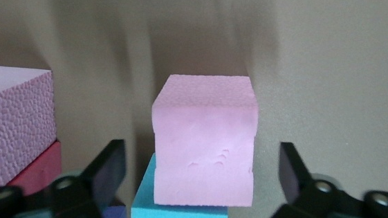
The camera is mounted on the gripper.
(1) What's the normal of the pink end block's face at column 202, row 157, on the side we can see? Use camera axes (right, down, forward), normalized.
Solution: (-0.07, 0.36, -0.93)
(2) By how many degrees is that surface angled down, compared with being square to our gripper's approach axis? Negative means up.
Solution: 5
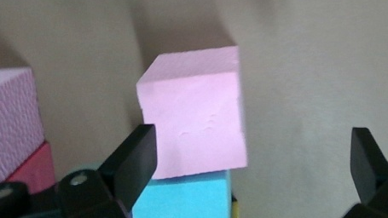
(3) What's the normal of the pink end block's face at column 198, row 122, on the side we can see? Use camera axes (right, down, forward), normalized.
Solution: (-0.09, 0.37, -0.92)
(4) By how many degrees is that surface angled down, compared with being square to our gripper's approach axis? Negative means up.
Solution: 2
